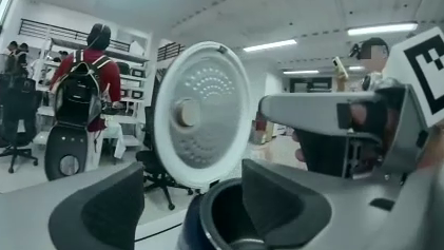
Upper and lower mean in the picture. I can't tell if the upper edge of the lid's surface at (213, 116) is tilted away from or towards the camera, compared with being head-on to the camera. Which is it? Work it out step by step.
Normal (right, down, forward): x=0.82, y=0.14, z=-0.56
Result: towards the camera
